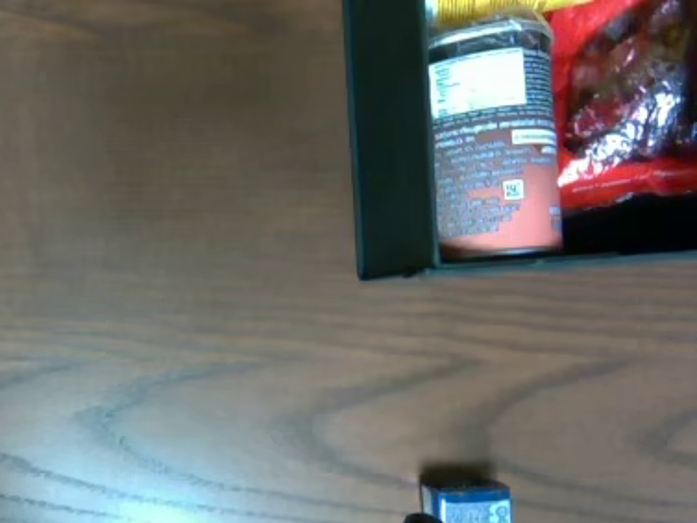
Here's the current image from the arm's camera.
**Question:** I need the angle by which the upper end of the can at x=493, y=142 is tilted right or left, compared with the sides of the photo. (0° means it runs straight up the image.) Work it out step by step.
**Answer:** Ends: upper x=487, y=19; lower x=498, y=256
Result: left by 3°

